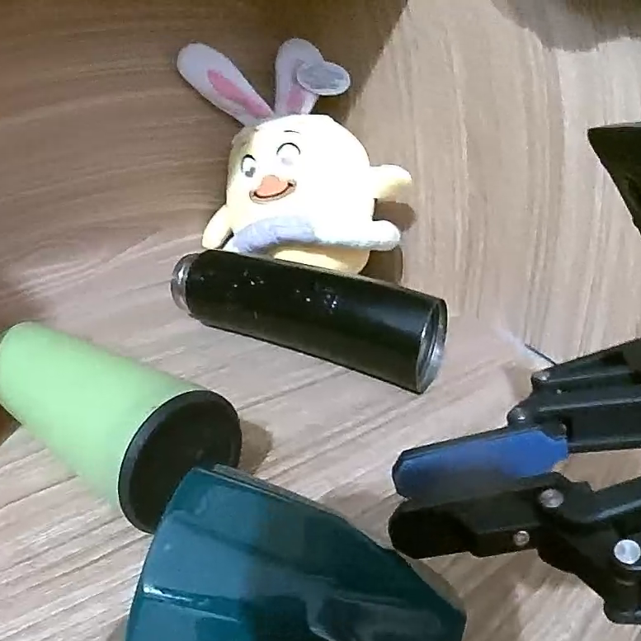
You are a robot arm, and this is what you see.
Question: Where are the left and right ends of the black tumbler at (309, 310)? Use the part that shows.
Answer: (171, 278) and (442, 356)

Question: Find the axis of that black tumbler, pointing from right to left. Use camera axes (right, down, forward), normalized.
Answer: (-0.86, -0.24, 0.44)

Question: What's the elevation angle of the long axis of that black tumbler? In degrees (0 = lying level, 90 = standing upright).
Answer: 2°

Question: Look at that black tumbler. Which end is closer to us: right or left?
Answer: the right end

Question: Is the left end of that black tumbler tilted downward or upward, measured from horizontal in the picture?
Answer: upward

